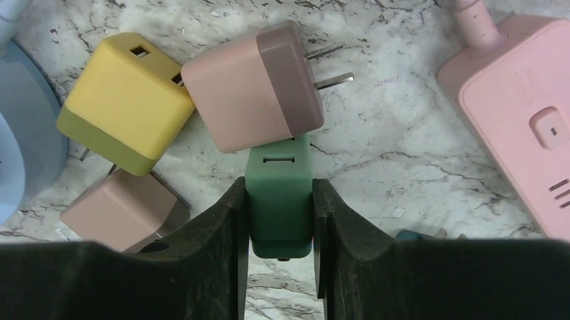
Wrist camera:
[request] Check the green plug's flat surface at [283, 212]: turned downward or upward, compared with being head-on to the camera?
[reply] downward
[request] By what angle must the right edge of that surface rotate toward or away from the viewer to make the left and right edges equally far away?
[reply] turn it 2° away from the viewer
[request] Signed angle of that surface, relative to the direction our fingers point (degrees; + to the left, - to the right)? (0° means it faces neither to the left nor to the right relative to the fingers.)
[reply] 0
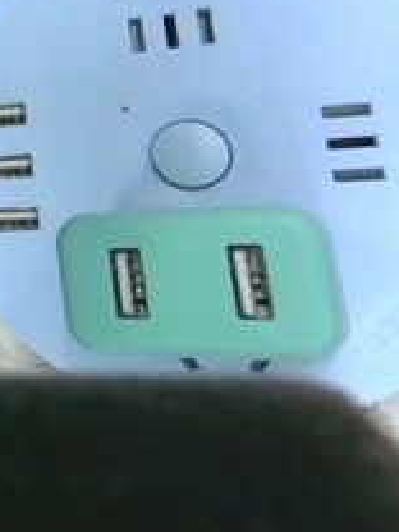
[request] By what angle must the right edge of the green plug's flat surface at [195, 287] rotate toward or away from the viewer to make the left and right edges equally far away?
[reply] turn it 4° away from the viewer
